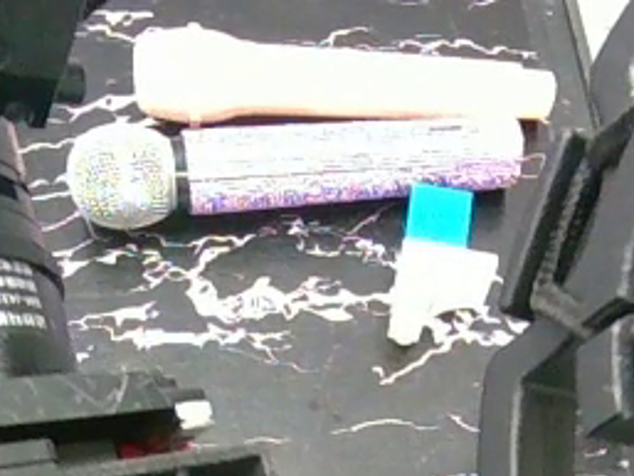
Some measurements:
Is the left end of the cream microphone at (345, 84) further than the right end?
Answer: no
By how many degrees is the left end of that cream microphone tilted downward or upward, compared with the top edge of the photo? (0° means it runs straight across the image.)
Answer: upward by 3 degrees
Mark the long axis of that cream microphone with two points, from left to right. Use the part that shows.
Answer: (135, 73) and (554, 95)
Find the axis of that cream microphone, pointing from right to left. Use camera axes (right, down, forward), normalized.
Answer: x=-0.99, y=-0.02, z=-0.16
